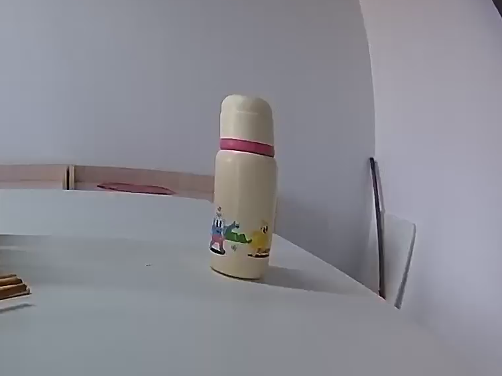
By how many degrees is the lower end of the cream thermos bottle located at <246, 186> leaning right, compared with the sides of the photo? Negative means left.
-1
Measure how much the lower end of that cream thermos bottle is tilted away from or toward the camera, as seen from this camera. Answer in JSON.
{"direction": "toward", "degrees": 2}
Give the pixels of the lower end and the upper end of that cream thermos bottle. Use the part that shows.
<240, 277> and <242, 95>
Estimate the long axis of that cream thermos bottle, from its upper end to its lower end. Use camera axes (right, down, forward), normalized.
[-0.07, 1.00, -0.04]
